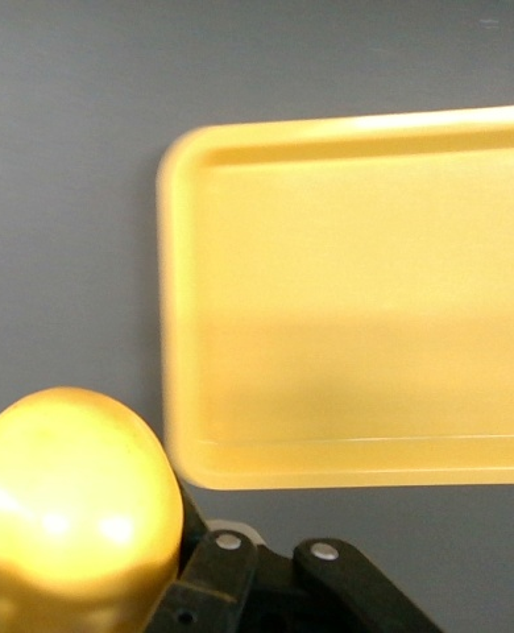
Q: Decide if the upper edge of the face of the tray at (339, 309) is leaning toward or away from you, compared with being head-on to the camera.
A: Toward.
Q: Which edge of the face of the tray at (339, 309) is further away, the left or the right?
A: Right.
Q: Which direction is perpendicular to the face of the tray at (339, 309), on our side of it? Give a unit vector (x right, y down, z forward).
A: x=0.25, y=0.19, z=-0.95
